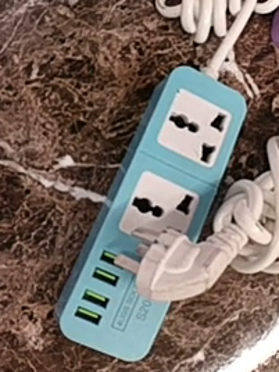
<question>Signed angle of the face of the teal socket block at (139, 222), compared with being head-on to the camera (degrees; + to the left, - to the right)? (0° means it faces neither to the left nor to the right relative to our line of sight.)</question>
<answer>-13</answer>
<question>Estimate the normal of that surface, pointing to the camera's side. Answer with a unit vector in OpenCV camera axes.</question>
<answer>x=0.23, y=-0.08, z=-0.97</answer>
